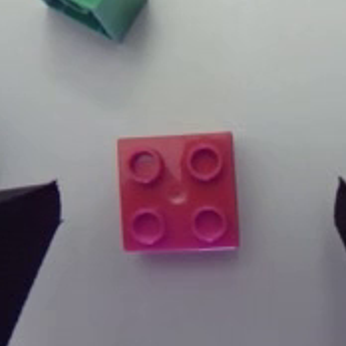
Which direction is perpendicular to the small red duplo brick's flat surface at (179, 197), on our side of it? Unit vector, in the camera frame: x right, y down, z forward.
[-0.14, -0.02, -0.99]

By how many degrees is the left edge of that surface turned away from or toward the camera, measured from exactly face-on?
Away by 7 degrees

